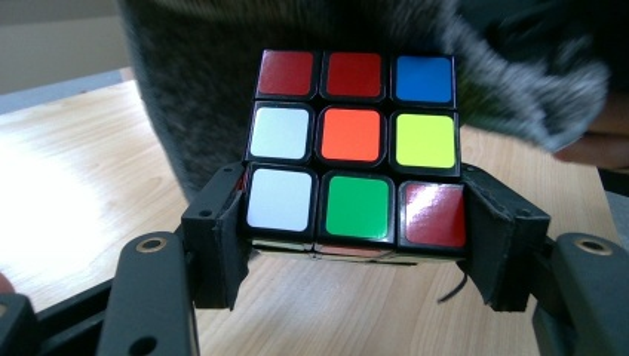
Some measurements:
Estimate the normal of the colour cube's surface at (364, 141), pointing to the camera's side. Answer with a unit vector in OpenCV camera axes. [-0.07, -0.25, -0.97]
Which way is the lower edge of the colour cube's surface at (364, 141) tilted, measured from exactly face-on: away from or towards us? Towards us.
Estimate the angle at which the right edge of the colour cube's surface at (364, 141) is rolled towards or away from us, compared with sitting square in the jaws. Towards us by 4°.
